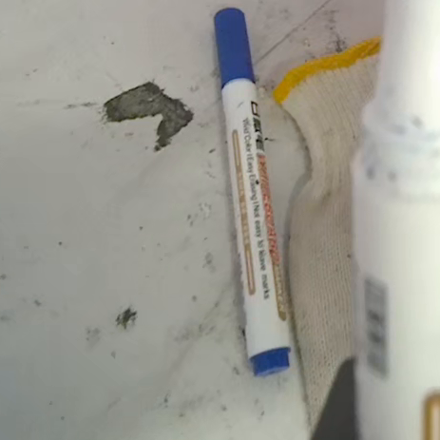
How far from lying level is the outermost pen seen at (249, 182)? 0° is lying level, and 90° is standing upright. 1°
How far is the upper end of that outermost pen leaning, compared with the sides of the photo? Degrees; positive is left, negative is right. 7
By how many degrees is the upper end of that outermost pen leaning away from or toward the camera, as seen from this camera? away by 24°
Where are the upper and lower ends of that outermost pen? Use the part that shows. (227, 7) and (273, 372)
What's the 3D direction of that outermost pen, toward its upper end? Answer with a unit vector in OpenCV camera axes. [-0.14, -0.93, 0.34]
